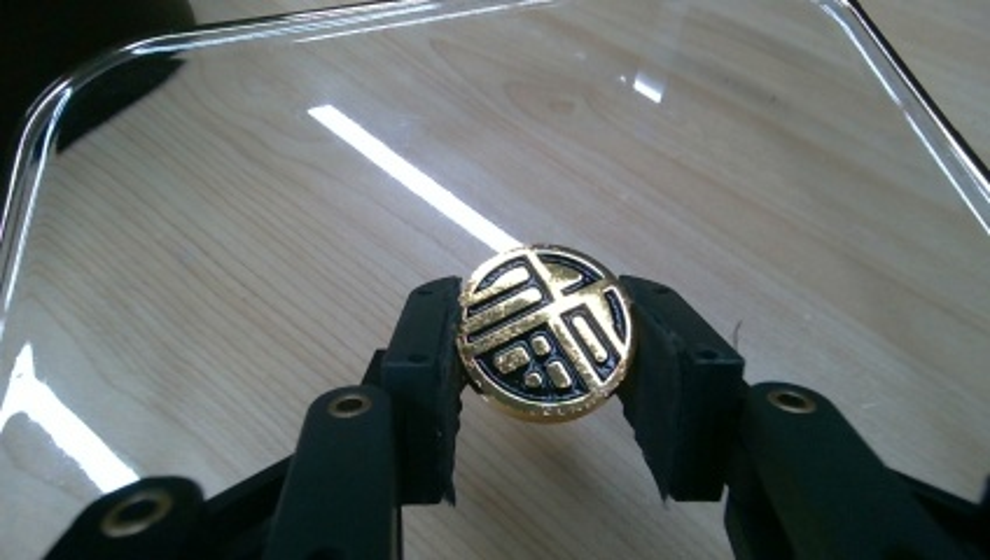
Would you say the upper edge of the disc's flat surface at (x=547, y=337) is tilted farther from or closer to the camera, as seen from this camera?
farther from the camera
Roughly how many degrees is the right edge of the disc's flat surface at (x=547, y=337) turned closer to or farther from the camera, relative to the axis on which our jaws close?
closer to the camera by 6°
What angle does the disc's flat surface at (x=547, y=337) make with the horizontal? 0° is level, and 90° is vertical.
6°
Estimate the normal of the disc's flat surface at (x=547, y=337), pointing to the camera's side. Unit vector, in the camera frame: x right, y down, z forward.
x=-0.10, y=-0.50, z=-0.86
